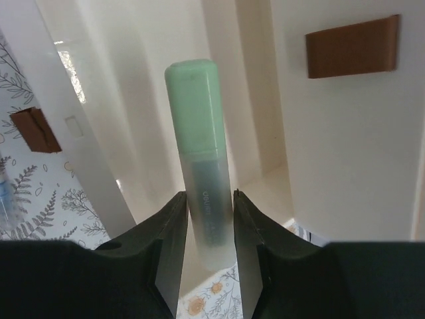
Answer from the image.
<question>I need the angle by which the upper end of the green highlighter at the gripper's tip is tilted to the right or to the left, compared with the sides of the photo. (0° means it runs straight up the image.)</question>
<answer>Left by 8 deg</answer>
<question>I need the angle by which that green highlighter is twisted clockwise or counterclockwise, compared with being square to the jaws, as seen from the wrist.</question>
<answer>CCW by 7 deg</answer>
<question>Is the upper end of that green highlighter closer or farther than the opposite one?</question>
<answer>Closer</answer>
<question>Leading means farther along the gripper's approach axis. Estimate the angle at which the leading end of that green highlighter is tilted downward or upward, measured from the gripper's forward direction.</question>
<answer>Up by 63 deg</answer>
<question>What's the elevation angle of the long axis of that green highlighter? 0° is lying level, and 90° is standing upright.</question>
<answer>3 deg</answer>
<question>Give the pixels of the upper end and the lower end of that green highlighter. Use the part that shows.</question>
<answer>(189, 60) and (218, 269)</answer>
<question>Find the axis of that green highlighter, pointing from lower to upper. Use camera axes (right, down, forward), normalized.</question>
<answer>[-0.12, -0.92, -0.37]</answer>
